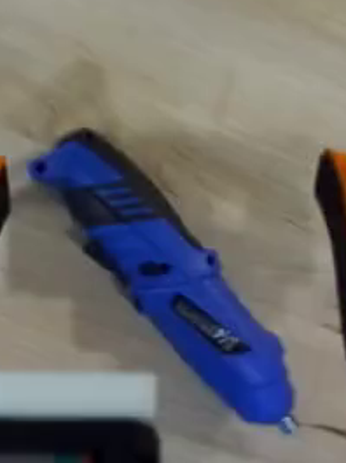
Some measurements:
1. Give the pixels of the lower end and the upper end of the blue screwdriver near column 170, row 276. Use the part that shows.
column 293, row 430 and column 61, row 138
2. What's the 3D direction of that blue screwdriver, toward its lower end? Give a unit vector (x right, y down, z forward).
x=0.62, y=0.77, z=0.12
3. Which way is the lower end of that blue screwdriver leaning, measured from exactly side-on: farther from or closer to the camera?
Farther.
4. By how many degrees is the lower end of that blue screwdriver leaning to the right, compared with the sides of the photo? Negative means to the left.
38
